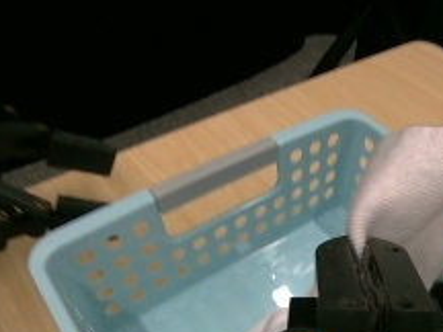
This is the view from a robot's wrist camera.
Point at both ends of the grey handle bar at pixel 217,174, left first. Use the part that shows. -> 154,201 and 278,147
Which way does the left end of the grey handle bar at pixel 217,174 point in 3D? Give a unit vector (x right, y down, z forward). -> [-0.85, 0.38, -0.36]
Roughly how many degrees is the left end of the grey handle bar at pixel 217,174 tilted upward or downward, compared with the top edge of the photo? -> down by 24 degrees
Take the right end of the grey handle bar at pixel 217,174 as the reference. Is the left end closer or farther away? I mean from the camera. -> closer
